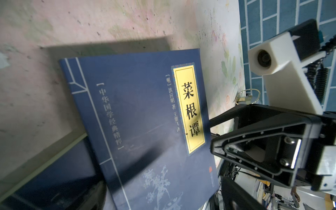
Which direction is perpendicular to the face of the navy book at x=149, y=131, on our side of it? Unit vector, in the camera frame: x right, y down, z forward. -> (0.60, -0.04, -0.80)
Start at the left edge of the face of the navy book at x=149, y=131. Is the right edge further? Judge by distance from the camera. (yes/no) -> yes
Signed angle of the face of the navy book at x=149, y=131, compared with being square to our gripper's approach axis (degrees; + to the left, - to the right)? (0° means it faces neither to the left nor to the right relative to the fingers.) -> -37
